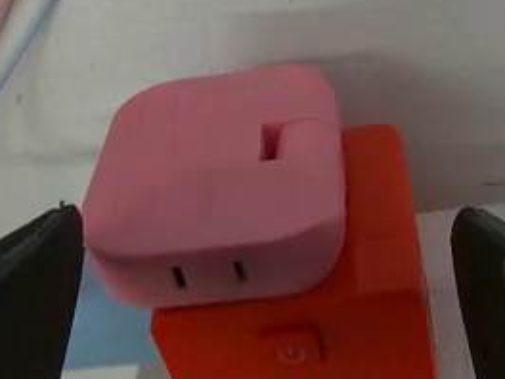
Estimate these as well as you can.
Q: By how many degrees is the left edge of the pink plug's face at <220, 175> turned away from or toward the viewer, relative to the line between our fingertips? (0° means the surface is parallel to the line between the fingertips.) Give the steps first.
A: Normal (right, down, forward): x=-0.20, y=-0.73, z=-0.66
Line between the fingertips: x=1.00, y=0.00, z=-0.03
Result: 10° away from the viewer
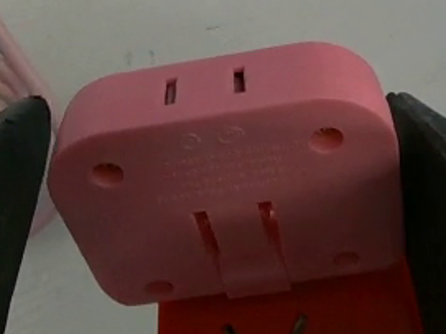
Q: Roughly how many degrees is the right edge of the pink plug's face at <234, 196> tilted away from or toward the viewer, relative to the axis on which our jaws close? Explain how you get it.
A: Normal (right, down, forward): x=0.03, y=0.70, z=-0.71
Line between the fingertips: x=1.00, y=0.01, z=-0.03
Result: 3° away from the viewer
